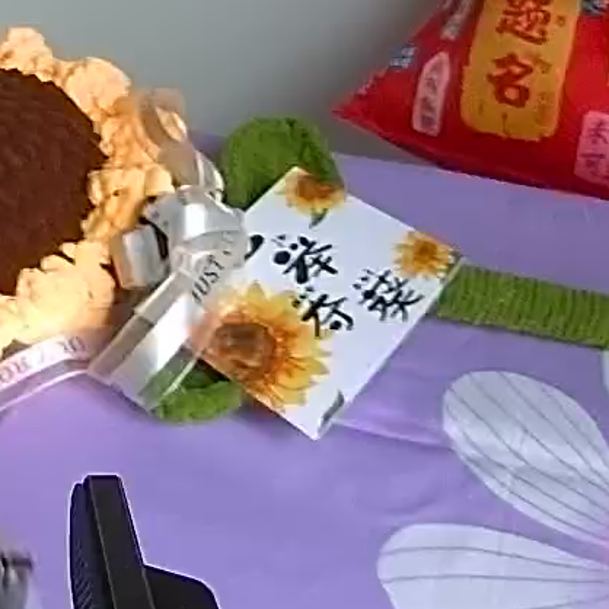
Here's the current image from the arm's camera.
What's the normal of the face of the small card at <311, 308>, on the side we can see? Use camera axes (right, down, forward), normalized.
[0.08, -0.62, -0.78]
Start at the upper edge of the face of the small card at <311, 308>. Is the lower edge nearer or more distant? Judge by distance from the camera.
Nearer
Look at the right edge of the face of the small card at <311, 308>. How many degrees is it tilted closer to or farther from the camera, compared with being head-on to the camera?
Farther from the camera by 6°
